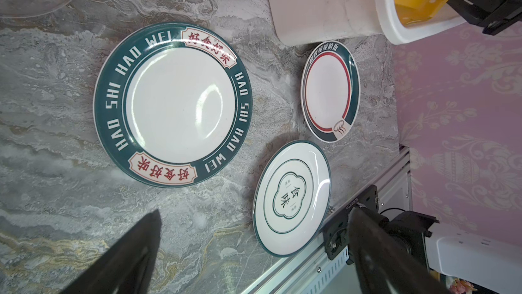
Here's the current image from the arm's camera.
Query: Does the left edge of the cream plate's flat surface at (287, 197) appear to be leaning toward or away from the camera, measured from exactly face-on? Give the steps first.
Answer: Normal (right, down, forward): (0.58, 0.18, -0.79)
Result: Toward.
